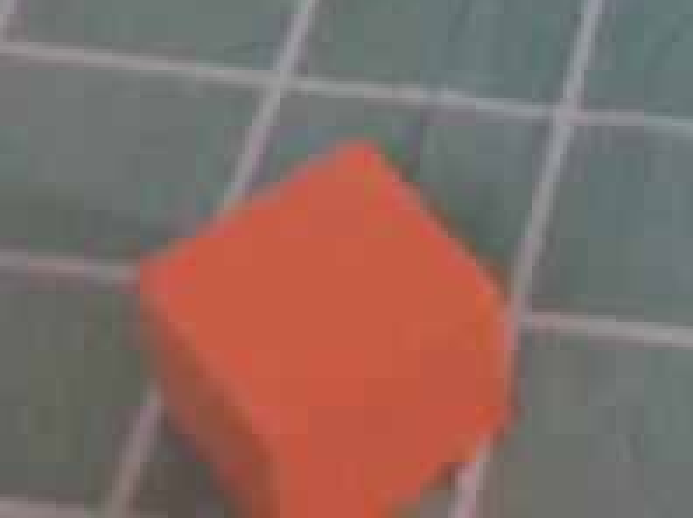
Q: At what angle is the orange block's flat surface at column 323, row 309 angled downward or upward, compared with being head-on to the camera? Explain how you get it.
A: Normal (right, down, forward): x=-0.04, y=-0.54, z=-0.84
Result: up by 31 degrees
